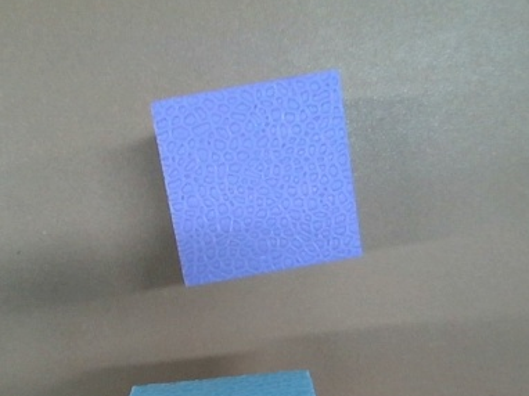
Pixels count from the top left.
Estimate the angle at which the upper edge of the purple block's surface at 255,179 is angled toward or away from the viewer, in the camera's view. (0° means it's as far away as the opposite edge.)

0°

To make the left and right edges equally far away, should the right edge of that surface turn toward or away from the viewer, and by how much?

turn it 2° toward the viewer

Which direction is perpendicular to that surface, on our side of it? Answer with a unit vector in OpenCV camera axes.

x=0.05, y=0.04, z=-1.00

